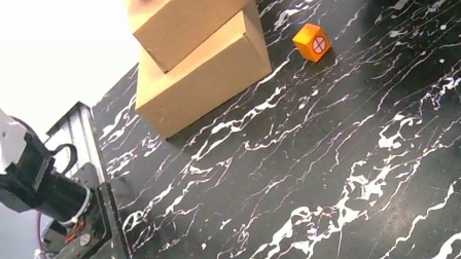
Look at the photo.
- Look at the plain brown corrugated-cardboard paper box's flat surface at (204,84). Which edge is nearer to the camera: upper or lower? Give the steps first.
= Normal (right, down, forward): x=0.06, y=0.63, z=-0.77
Result: Upper
